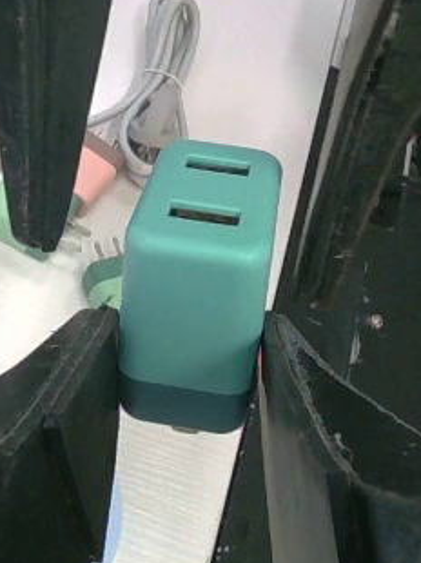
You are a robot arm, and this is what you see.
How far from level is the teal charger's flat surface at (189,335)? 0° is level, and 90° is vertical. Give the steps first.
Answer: Normal (right, down, forward): [-0.12, 0.58, -0.81]
Up: [0.35, -0.40, -0.85]
Result: 66 degrees.
